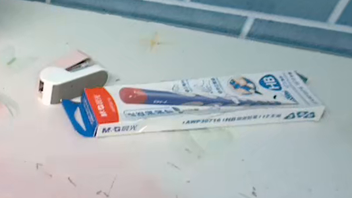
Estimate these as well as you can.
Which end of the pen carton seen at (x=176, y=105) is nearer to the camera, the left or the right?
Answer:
Left.
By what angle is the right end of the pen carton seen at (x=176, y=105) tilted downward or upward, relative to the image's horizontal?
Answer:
6 degrees up.
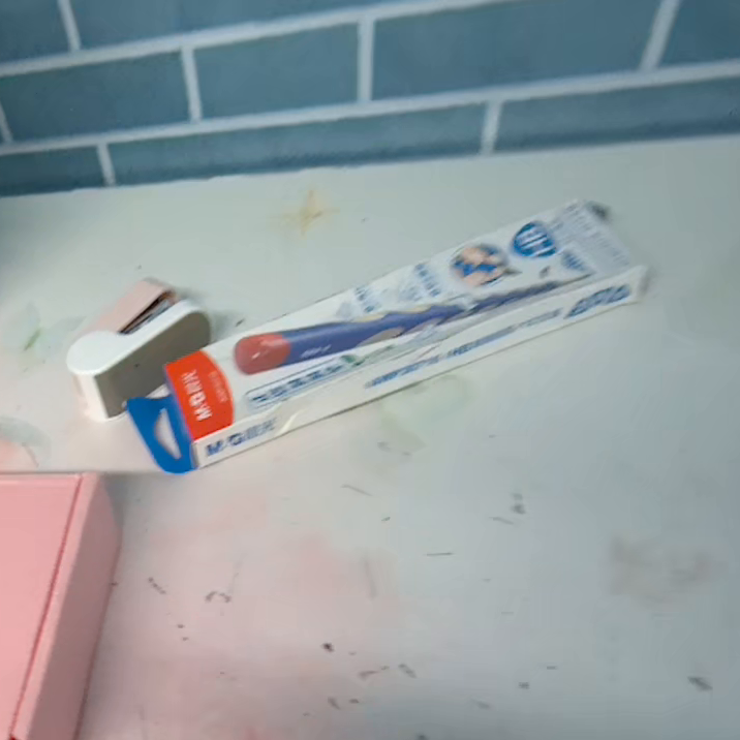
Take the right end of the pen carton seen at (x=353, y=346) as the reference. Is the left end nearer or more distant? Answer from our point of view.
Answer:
Nearer.
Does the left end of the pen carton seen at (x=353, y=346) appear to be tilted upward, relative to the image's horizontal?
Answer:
No.
